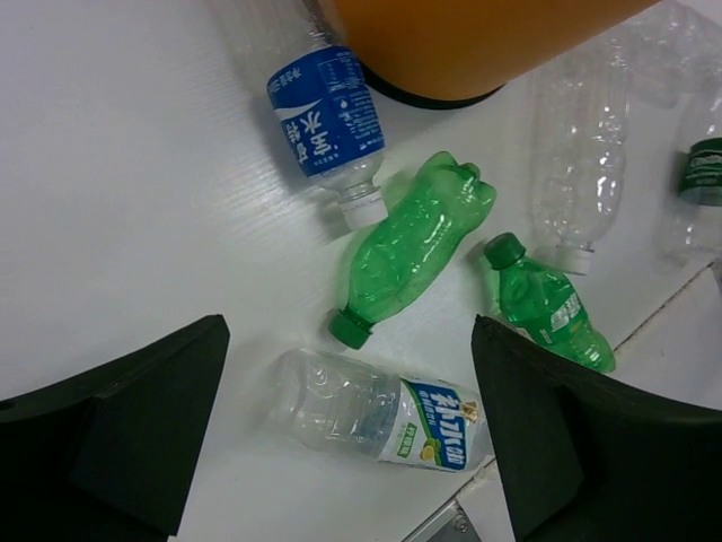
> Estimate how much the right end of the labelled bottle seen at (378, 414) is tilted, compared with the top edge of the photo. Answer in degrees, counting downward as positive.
17
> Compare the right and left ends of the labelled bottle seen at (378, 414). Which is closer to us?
the left end
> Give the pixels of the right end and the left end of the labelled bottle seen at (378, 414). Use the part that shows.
(492, 448) and (271, 382)
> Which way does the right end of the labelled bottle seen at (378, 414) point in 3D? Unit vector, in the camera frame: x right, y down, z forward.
[0.90, 0.35, 0.25]
